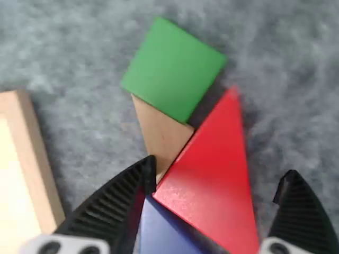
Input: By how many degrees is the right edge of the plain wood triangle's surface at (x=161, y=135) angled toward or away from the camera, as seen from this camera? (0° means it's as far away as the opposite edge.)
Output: 17° toward
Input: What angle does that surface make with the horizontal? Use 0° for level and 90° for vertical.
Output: 11°
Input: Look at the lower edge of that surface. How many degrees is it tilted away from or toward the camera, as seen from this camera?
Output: 22° away
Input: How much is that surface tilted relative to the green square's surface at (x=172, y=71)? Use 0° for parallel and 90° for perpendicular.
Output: 10°
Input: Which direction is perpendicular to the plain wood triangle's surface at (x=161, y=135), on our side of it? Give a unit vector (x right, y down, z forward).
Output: x=-0.24, y=0.33, z=-0.91
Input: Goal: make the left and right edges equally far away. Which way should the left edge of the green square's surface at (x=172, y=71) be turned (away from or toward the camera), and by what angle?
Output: Turn it 6° toward the camera
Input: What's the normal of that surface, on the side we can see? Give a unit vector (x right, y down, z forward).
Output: x=-0.12, y=0.21, z=-0.97
